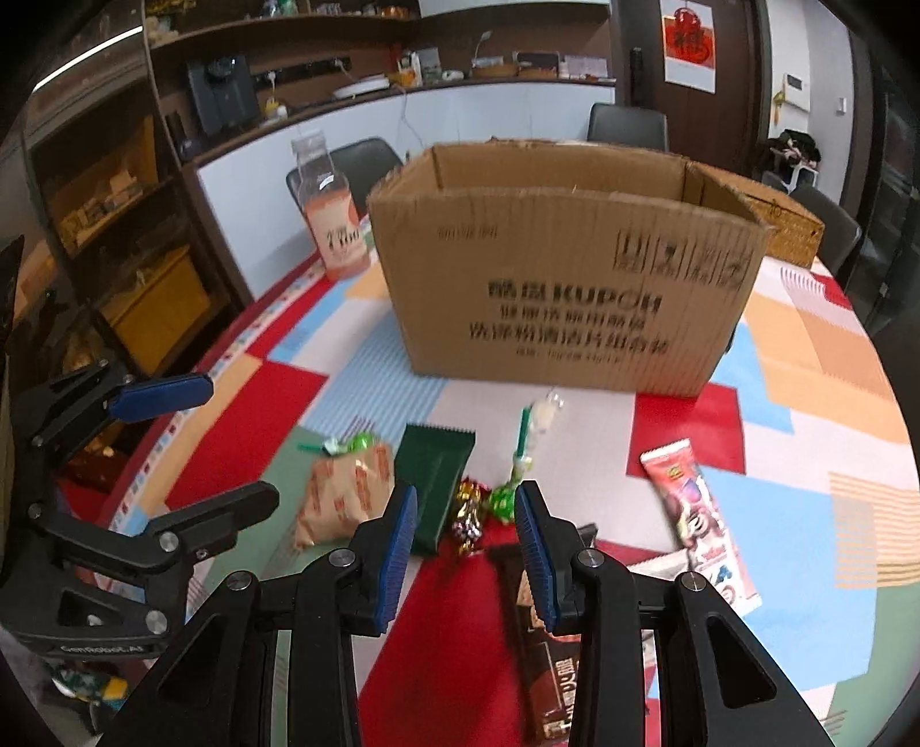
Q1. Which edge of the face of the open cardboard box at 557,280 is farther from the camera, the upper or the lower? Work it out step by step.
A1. Normal (right, down, forward): (-0.22, 0.75, -0.62)
Result: Lower

